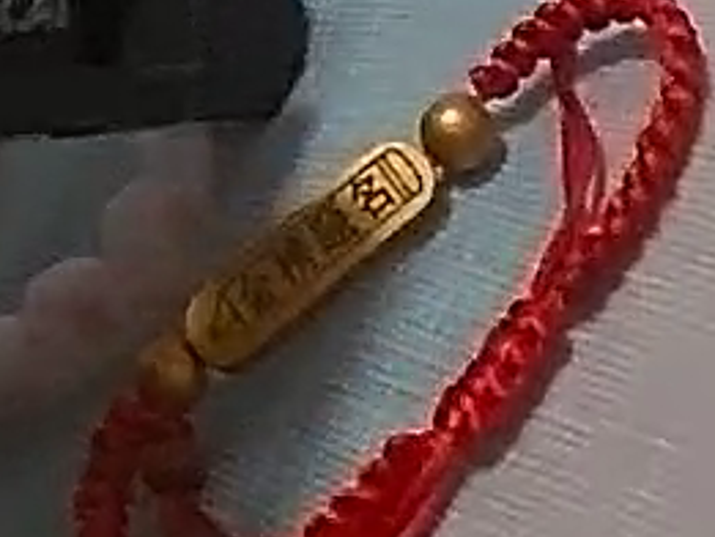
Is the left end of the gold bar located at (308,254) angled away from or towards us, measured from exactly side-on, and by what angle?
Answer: 2 degrees away
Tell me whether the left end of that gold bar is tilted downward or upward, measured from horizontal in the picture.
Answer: down
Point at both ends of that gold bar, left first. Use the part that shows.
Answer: (192,354) and (428,157)
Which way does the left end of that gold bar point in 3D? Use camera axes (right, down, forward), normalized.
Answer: x=-0.79, y=0.61, z=0.02
